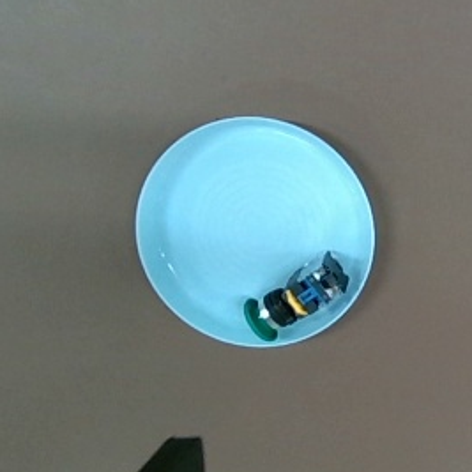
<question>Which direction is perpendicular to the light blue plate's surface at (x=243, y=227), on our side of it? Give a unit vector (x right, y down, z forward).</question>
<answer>[-0.29, 0.26, -0.92]</answer>
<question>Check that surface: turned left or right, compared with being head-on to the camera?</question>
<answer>Left.</answer>
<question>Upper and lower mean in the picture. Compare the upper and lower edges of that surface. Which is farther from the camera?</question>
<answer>Lower.</answer>
